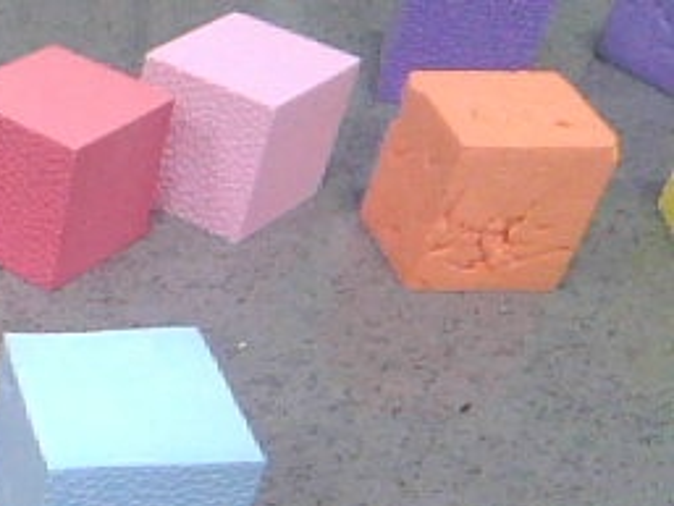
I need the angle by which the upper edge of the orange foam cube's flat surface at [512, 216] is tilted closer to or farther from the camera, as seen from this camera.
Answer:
closer by 36 deg
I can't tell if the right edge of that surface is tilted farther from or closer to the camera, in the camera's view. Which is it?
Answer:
farther
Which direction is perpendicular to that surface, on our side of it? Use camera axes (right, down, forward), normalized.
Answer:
x=0.29, y=0.56, z=-0.77
